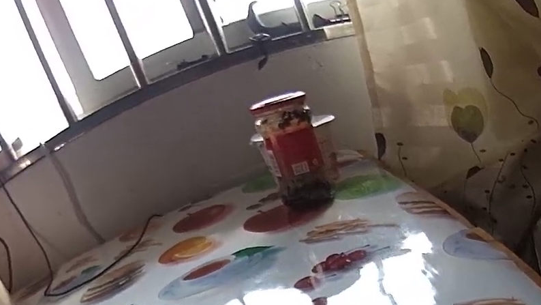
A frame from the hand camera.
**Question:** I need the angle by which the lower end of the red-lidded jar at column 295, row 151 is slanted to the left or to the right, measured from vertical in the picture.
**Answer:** 17 deg right.

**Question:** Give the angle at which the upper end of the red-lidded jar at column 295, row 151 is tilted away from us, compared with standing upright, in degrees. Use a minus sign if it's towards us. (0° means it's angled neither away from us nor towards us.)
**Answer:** 1

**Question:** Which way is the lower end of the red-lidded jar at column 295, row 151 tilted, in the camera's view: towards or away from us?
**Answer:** Away.

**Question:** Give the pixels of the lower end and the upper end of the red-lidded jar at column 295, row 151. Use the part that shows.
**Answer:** column 312, row 206 and column 277, row 96

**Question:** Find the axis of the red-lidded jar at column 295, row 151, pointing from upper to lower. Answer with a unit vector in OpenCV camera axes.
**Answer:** [0.30, 0.94, 0.16]

